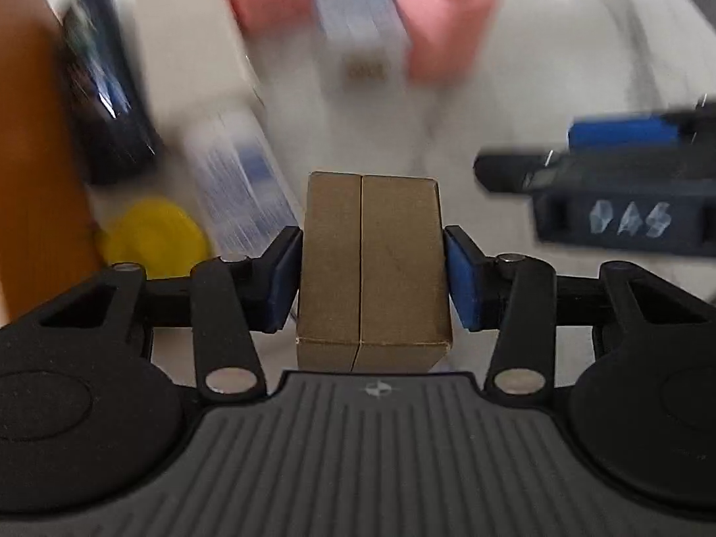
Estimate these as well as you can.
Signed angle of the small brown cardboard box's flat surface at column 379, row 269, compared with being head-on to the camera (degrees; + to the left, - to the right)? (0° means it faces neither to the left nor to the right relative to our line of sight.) -3
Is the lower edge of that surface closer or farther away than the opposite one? Closer.
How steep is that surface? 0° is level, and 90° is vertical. 8 deg.
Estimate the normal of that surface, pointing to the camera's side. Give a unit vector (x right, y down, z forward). (0.01, -0.37, -0.93)
